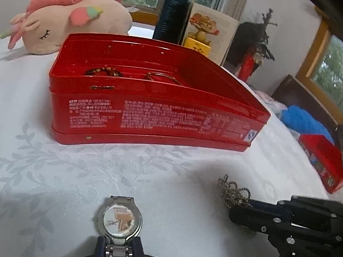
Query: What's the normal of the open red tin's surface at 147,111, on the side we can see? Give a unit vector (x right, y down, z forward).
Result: [0.32, 0.62, -0.71]
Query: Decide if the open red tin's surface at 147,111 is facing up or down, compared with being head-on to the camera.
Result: down
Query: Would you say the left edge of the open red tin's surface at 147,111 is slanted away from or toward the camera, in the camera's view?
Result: toward
